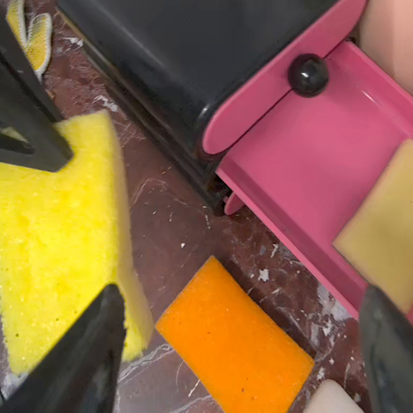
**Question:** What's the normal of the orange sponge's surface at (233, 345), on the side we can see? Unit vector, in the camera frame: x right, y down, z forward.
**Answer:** [-0.14, -0.32, -0.94]

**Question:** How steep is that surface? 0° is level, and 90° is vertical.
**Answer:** 0 degrees

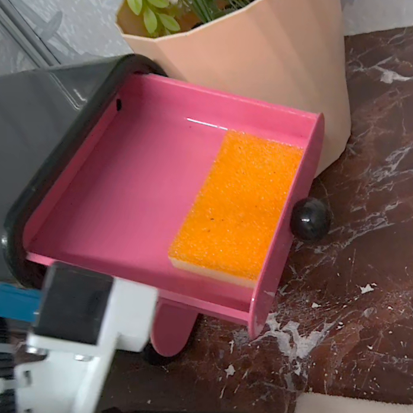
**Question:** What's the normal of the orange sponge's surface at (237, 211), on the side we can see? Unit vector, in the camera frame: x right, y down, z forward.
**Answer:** [-0.24, -0.62, -0.74]

